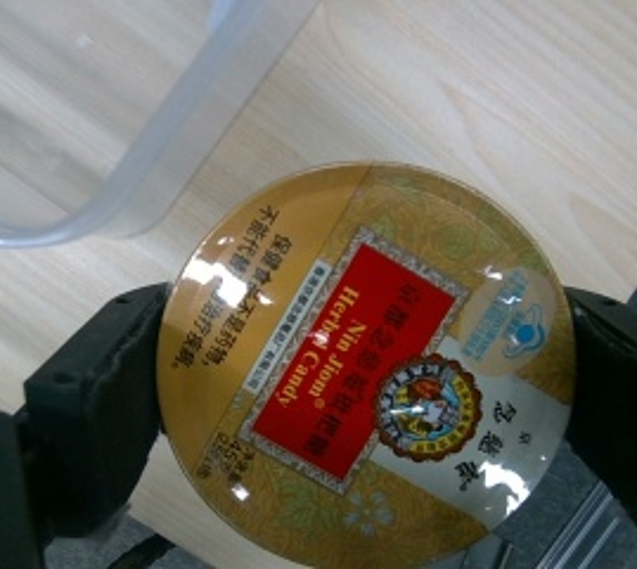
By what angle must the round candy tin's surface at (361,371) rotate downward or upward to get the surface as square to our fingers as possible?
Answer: turn it 12° down
